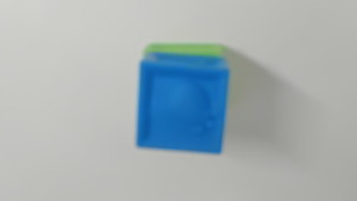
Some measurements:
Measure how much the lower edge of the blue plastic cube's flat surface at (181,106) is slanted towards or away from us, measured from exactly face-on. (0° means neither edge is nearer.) 8° away.
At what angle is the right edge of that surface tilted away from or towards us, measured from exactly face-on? 1° towards.
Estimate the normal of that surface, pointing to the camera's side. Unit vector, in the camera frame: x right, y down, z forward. [-0.02, 0.13, -0.99]
